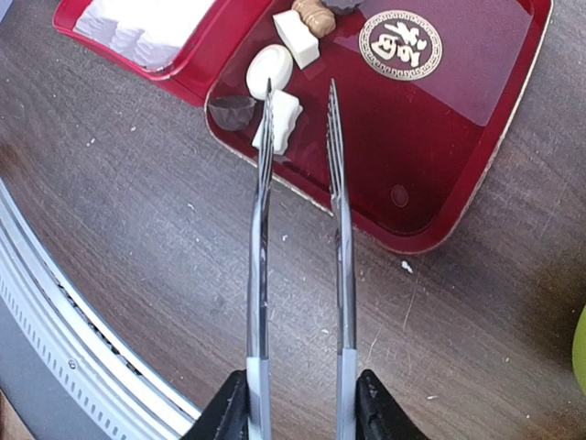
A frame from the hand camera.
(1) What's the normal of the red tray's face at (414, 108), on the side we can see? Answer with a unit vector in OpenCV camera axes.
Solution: [-0.22, 0.01, -0.98]
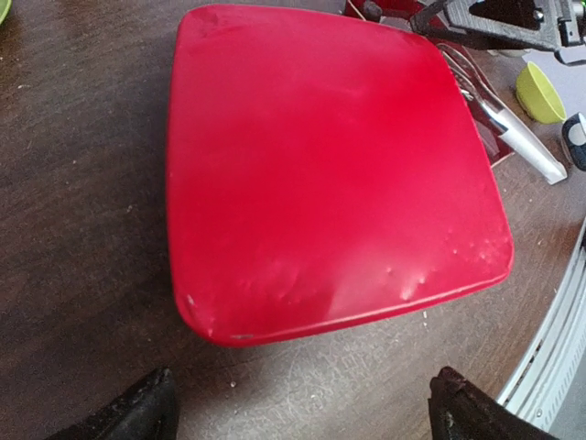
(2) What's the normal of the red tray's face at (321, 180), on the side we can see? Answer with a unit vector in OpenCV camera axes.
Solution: [0.25, -0.27, -0.93]
